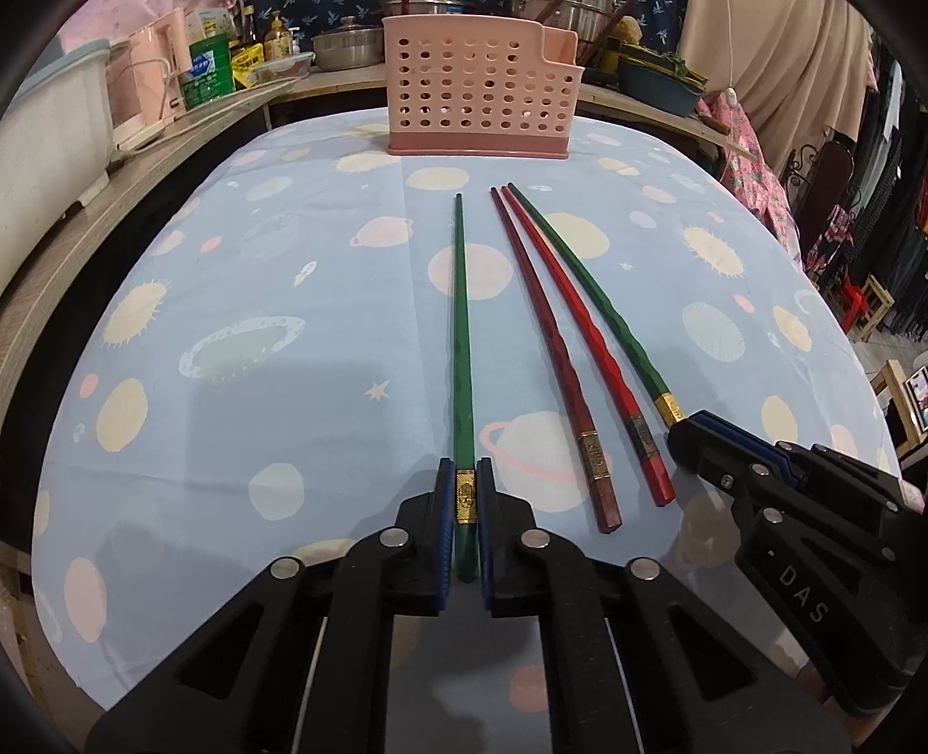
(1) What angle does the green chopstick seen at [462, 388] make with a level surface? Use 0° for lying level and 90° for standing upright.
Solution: 1°
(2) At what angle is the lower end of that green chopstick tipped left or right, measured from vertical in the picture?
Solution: Right by 1°
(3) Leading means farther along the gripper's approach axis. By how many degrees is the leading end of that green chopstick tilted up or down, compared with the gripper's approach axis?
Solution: Up by 40°
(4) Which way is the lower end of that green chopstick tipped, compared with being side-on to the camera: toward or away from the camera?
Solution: Toward the camera
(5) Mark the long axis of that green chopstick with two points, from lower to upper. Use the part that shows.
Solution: [467, 582] and [458, 194]
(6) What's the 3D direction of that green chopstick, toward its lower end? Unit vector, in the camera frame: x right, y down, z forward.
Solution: [0.02, 0.83, -0.56]
